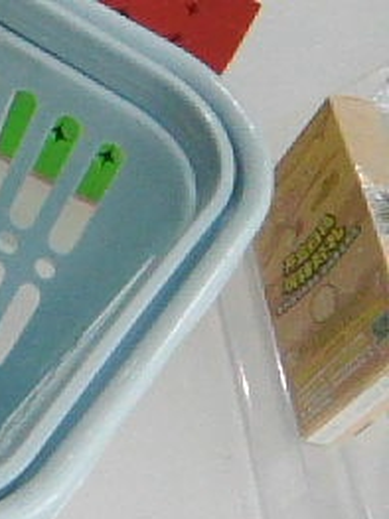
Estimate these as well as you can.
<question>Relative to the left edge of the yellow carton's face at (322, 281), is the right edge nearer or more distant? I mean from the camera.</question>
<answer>nearer</answer>
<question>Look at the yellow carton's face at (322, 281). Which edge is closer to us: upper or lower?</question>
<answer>the lower edge</answer>
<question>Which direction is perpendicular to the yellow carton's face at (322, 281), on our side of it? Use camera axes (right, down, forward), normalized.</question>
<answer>(-0.88, -0.15, -0.44)</answer>
